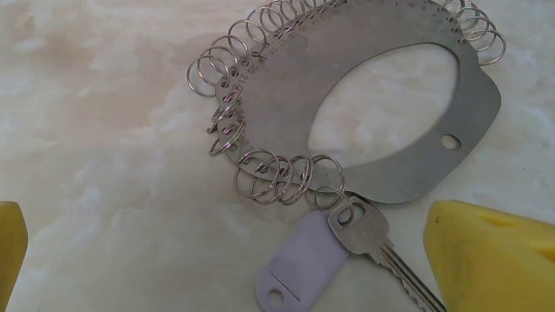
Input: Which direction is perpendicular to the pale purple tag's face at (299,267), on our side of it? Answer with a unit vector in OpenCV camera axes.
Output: (0.11, -0.50, -0.86)
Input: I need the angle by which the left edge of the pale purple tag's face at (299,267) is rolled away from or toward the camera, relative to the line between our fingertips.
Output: 0 degrees
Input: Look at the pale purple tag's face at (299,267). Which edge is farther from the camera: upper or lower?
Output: The upper edge
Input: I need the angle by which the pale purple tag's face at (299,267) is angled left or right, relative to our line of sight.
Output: Right by 9 degrees
